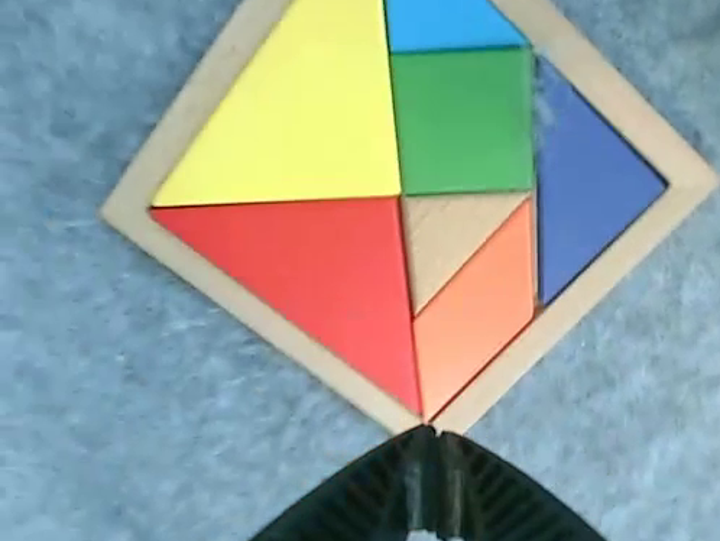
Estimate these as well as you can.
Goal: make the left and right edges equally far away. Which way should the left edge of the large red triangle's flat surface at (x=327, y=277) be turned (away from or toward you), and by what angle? Turn it 13 degrees toward me
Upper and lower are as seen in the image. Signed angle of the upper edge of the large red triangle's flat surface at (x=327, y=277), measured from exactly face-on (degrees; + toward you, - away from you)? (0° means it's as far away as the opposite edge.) 20
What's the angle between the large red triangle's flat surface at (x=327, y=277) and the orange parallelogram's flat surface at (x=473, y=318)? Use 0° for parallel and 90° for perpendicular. 2 degrees
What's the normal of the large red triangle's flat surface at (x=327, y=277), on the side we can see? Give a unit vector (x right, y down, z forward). [-0.17, 0.32, -0.93]
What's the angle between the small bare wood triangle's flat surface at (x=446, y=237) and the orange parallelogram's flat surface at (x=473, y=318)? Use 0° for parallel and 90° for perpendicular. 0 degrees
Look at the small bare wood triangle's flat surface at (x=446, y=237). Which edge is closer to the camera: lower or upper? The upper edge
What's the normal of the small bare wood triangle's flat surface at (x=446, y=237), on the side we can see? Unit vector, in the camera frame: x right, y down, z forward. [-0.14, 0.33, -0.93]
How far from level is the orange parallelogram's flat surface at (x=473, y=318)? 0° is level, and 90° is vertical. 2 degrees
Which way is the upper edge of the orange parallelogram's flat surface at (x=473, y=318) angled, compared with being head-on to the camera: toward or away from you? Toward me
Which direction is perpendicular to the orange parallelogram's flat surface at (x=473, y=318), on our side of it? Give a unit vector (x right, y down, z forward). [-0.14, 0.33, -0.93]
